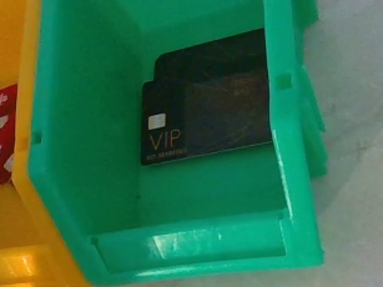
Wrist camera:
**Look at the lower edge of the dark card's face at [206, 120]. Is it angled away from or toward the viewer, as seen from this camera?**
toward

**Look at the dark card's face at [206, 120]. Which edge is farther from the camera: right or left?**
left

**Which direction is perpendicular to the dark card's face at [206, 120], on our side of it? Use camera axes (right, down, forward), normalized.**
x=-0.38, y=-0.46, z=-0.80

